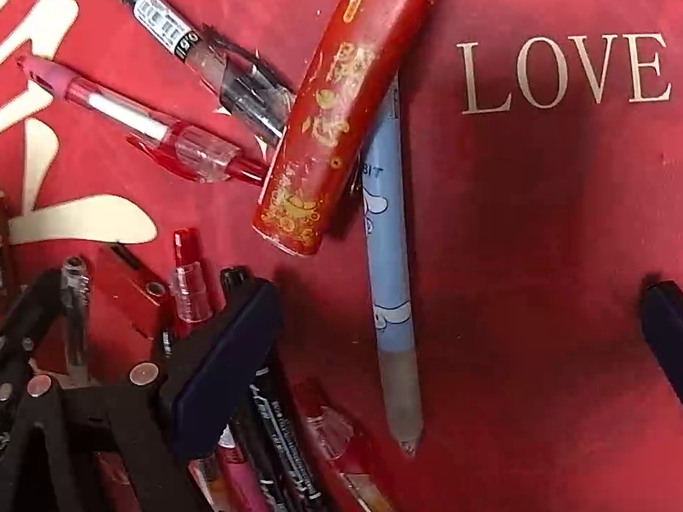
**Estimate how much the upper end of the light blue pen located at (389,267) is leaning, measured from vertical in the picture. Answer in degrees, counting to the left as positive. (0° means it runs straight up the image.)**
4

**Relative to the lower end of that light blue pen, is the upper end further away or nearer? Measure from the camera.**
nearer

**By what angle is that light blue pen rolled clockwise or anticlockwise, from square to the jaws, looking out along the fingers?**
anticlockwise by 1 deg

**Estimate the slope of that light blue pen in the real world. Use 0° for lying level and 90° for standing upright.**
2 deg

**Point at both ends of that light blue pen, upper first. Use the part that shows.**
(381,77) and (407,455)

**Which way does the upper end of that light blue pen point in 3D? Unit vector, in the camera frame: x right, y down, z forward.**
x=-0.08, y=-0.94, z=-0.34

